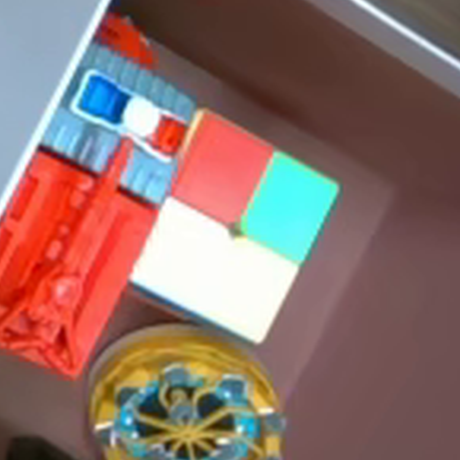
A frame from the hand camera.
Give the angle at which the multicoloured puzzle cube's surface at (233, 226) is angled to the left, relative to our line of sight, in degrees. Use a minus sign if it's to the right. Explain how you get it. Normal (right, down, forward): (0.66, 0.21, -0.72)
Result: -42
